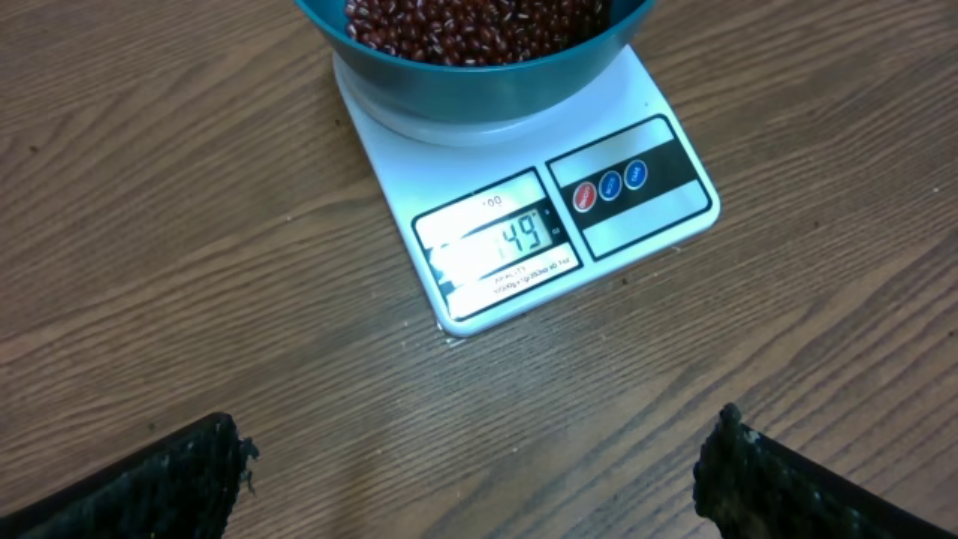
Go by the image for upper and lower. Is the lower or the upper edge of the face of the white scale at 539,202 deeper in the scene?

The upper edge

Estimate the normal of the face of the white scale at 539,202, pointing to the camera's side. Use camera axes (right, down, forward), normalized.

(0.00, -0.20, -0.98)

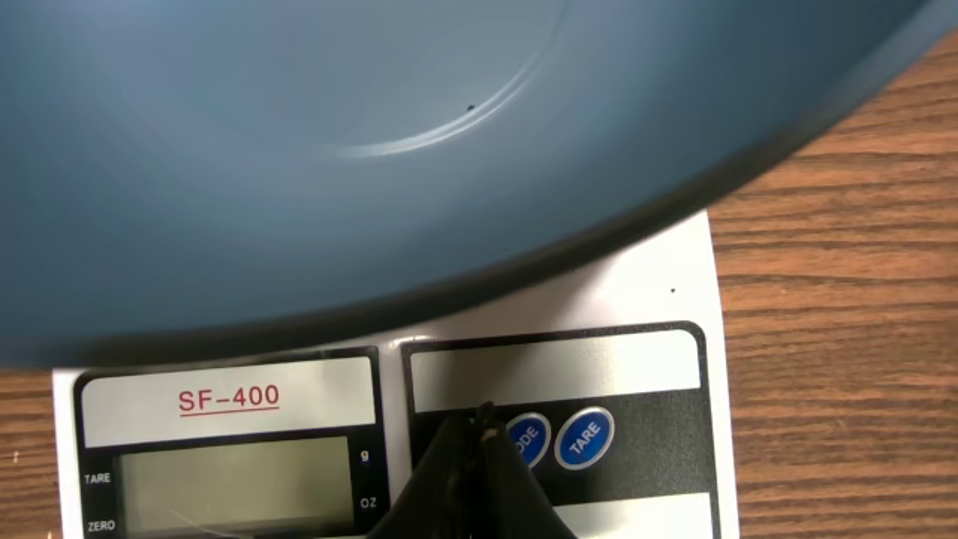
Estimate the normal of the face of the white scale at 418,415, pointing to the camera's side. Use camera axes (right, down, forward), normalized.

(0.01, -0.05, -1.00)

